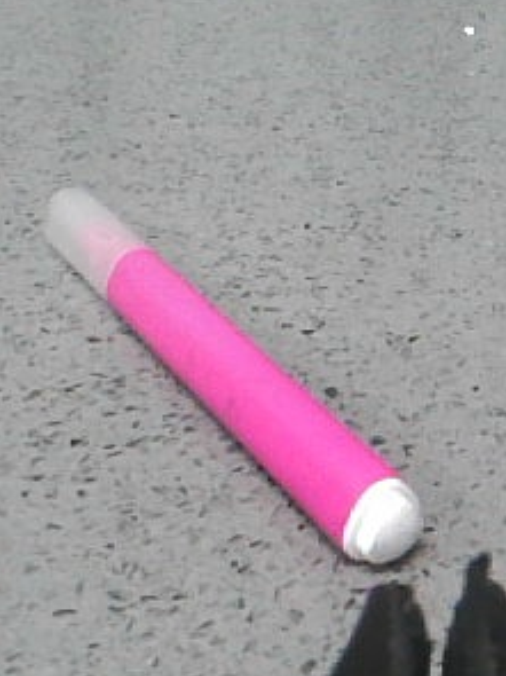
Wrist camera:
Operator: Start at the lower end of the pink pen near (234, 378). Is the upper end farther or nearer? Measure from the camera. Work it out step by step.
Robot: Ends: upper (54, 195); lower (404, 552)
Axis, lower to upper (right, down, forward): x=-0.47, y=-0.46, z=0.75
Result: Farther
